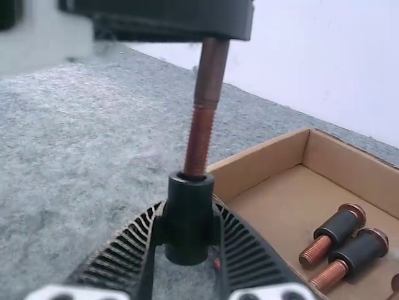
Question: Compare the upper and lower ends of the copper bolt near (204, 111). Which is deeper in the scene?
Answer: lower

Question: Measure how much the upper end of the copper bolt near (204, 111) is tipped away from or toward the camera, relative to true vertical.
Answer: 3 degrees away

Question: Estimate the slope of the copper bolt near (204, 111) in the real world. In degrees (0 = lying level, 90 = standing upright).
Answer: 87 degrees

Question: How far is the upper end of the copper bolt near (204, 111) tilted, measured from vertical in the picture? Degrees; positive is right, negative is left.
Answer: 9

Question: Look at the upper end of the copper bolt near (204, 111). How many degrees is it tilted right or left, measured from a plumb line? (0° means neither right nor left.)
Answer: 1 degree left

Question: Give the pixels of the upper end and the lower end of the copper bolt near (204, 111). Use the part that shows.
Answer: (216, 38) and (193, 178)

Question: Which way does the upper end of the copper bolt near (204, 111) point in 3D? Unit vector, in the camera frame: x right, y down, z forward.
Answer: [0.15, -0.88, -0.46]

